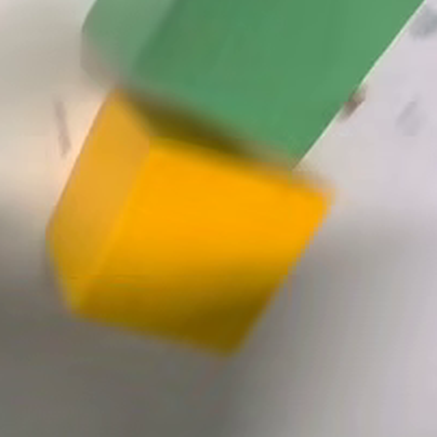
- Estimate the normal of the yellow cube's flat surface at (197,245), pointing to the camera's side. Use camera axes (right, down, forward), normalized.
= x=0.31, y=0.41, z=-0.86
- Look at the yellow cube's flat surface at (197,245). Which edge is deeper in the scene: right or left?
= The right edge
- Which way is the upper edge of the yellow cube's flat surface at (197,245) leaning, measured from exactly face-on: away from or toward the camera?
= Toward the camera
